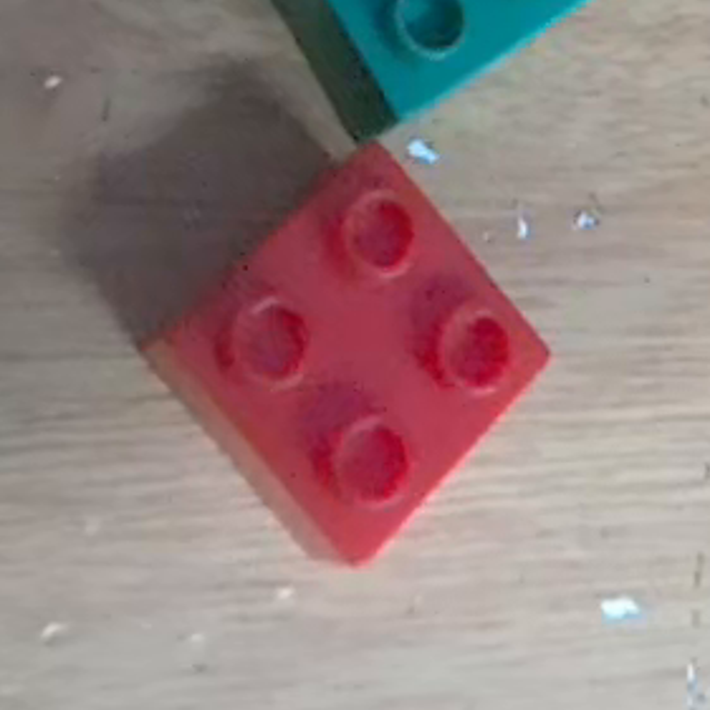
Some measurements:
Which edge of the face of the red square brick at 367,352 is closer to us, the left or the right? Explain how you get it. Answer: Normal (right, down, forward): (0.23, -0.01, -0.97)
Result: Left
